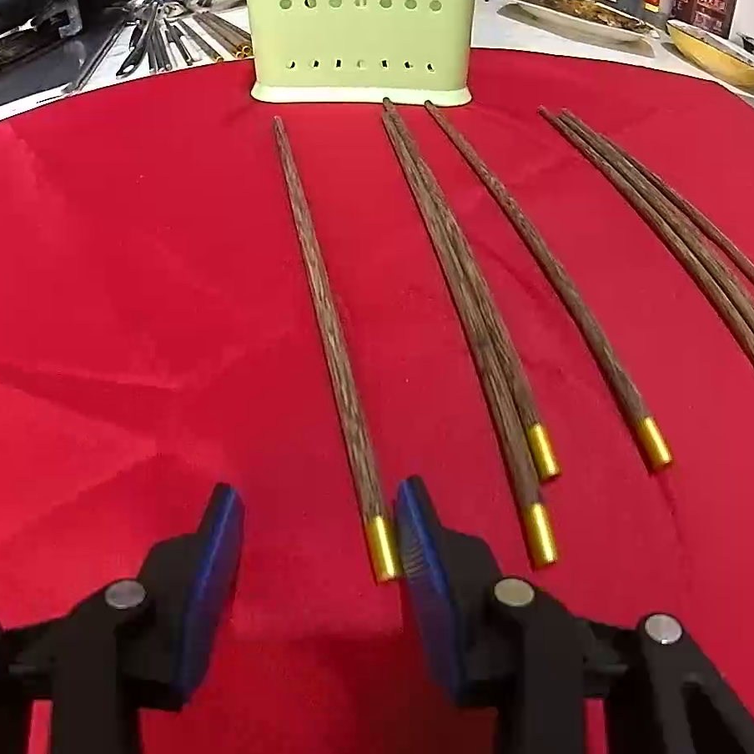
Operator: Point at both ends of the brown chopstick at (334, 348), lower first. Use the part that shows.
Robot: (389, 580) and (276, 117)
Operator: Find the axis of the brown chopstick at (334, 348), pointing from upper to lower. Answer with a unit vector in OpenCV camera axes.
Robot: (0.23, 0.79, -0.57)
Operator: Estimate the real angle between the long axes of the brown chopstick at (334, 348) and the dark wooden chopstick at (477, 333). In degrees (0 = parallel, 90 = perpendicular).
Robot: 5°
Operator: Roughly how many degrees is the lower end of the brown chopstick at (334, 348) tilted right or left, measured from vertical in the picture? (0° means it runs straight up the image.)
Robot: 14° right
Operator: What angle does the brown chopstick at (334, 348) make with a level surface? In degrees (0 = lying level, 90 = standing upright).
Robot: 1°
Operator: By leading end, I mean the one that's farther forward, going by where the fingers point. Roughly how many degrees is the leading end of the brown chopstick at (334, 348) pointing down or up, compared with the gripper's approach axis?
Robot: 37° up
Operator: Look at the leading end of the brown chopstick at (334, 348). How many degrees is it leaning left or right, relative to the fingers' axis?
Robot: 11° left
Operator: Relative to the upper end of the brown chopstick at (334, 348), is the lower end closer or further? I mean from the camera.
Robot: closer
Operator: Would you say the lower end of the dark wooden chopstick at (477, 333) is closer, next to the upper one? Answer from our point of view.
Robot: yes
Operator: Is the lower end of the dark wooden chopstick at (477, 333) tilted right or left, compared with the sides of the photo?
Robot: right
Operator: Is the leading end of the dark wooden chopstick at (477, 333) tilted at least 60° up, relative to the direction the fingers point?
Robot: no
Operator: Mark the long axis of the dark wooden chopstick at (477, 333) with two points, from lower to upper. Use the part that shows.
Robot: (546, 566) and (383, 109)
